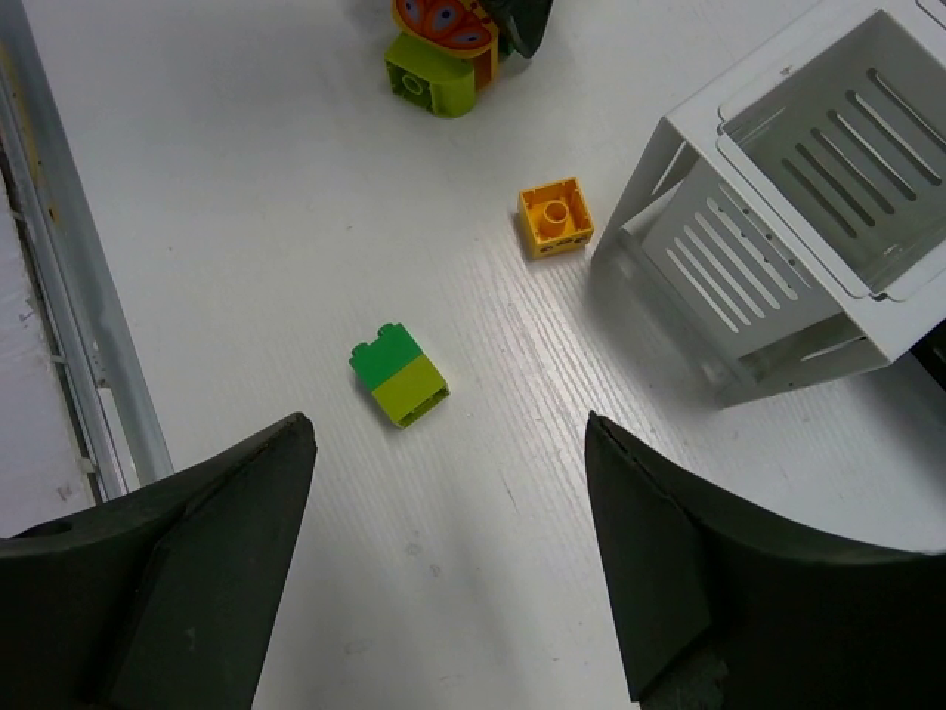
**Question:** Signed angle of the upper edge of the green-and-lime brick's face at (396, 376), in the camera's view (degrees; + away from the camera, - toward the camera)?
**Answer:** 11

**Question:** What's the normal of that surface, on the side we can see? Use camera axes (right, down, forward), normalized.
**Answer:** x=-0.02, y=-0.22, z=-0.97

